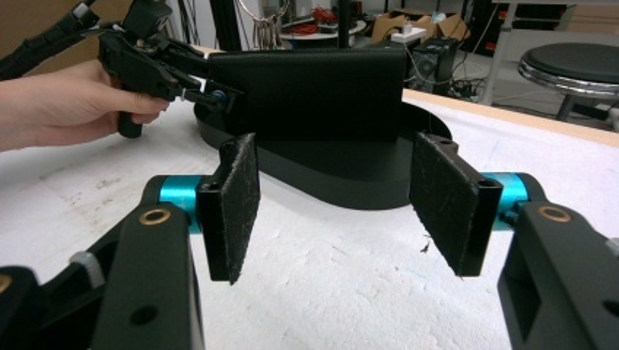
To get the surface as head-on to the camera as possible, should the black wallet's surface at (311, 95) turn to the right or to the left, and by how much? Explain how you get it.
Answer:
Normal (right, down, forward): (-0.13, 0.57, -0.81)
Result: Turn it to the right by 8 degrees
